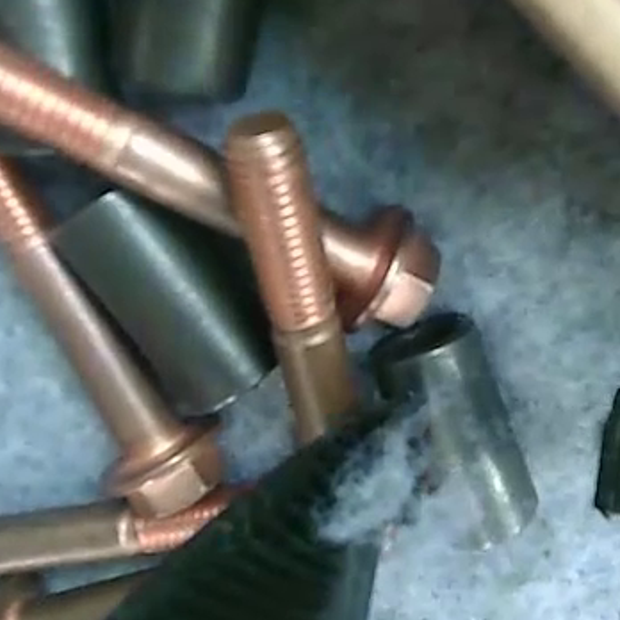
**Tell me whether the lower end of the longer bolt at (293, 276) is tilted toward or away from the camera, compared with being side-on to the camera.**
Away.

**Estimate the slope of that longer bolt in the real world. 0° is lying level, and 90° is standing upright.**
13°.

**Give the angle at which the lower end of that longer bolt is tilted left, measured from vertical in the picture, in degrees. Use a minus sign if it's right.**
-13

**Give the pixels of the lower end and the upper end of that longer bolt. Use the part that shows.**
(331, 435) and (254, 115)

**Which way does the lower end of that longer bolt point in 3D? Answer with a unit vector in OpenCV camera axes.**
[0.19, 0.81, 0.55]

